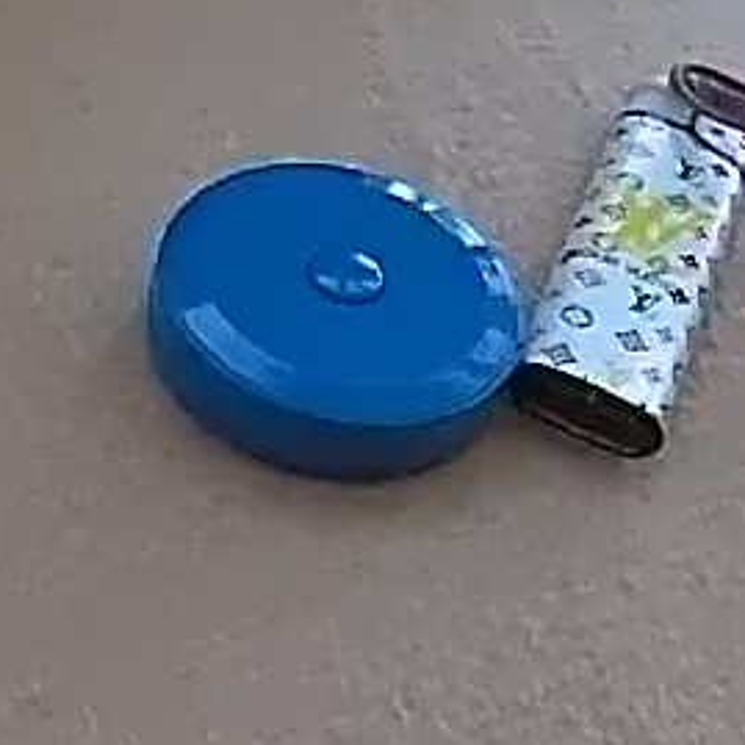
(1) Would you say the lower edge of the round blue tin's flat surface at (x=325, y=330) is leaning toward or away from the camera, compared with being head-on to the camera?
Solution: Toward the camera
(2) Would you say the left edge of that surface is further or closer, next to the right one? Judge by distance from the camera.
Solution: Closer
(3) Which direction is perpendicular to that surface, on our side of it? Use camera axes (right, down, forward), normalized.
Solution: [0.24, -0.64, -0.73]
